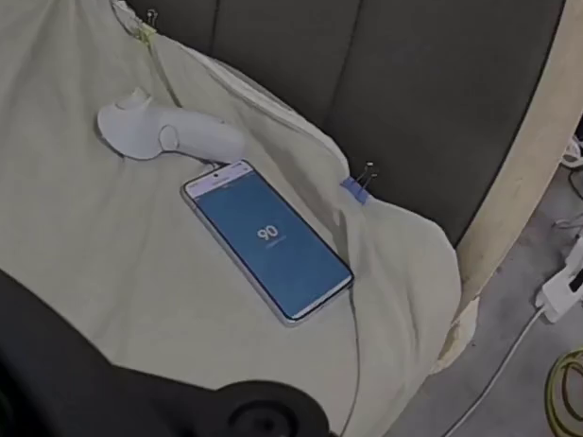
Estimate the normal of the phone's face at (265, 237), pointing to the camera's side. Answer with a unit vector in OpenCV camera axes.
[0.28, -0.64, -0.72]
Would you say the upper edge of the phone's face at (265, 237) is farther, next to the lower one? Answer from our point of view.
yes
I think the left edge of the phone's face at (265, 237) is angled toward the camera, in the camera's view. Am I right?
yes
